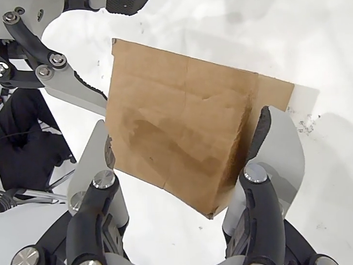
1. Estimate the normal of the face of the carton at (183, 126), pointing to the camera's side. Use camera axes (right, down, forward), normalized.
(-0.45, 0.17, -0.88)
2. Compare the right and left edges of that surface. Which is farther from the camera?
The left edge
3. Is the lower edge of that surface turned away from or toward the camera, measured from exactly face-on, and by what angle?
Away from the camera by 10 deg
